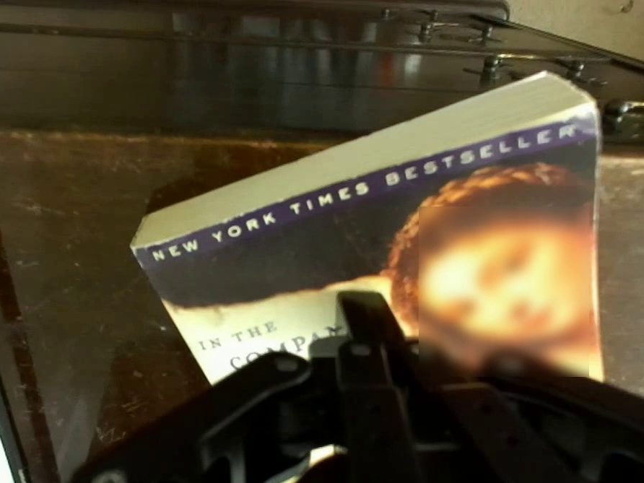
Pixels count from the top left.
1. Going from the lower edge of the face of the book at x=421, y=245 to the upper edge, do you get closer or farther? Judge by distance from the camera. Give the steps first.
Normal (right, down, forward): (-0.01, 0.40, -0.92)
Result: closer
